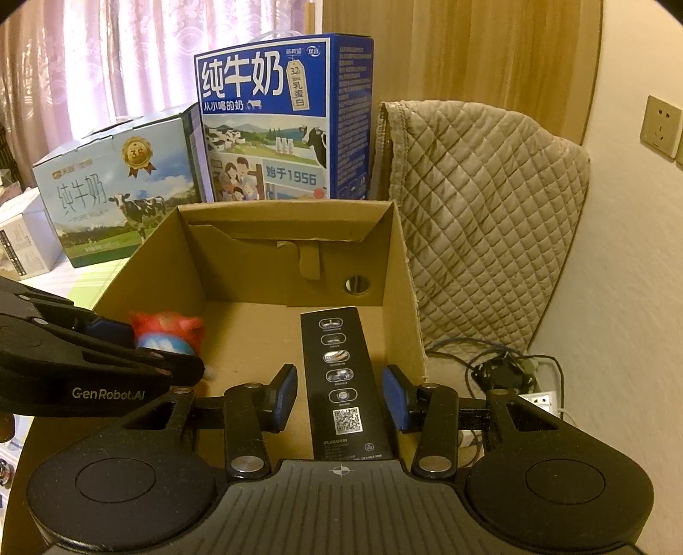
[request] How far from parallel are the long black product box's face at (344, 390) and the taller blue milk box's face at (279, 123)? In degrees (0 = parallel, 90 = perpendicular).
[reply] 87 deg
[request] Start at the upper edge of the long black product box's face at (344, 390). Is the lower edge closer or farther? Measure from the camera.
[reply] Closer
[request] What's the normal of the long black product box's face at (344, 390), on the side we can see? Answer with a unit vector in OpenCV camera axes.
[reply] (-0.05, -0.76, -0.65)
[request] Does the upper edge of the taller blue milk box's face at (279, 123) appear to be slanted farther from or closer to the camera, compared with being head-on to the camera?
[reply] Closer
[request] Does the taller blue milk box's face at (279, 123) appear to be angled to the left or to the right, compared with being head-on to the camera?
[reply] Left
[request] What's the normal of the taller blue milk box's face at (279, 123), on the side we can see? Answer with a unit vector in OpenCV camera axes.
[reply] (-0.48, 0.55, -0.68)
